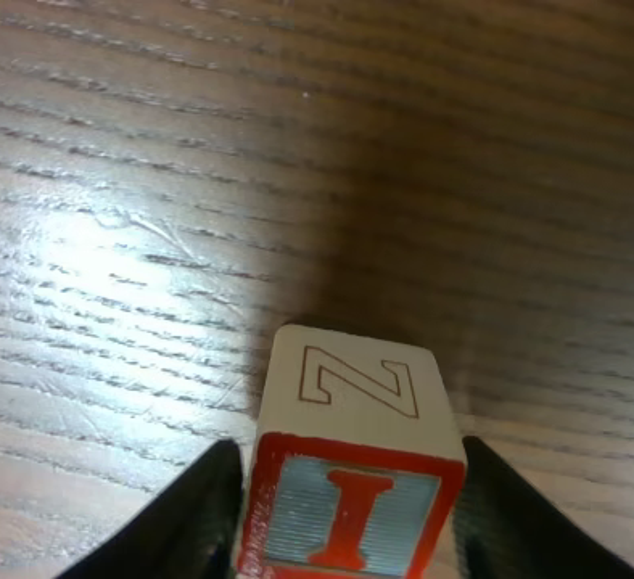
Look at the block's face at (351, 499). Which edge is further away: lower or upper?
Lower.
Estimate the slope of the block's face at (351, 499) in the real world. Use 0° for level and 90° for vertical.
5 degrees.
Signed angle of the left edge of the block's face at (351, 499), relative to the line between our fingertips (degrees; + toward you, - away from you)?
2
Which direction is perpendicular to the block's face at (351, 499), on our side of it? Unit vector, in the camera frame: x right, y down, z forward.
[-0.02, 0.33, -0.94]
